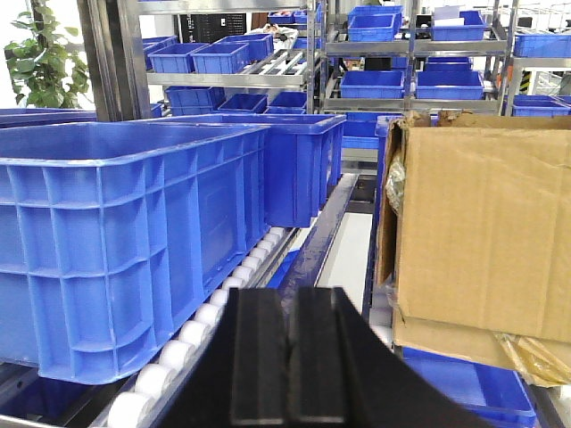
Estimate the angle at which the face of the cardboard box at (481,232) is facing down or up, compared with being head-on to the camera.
down by 14°
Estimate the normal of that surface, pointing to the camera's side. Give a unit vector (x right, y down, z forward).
[-0.33, 0.20, -0.92]
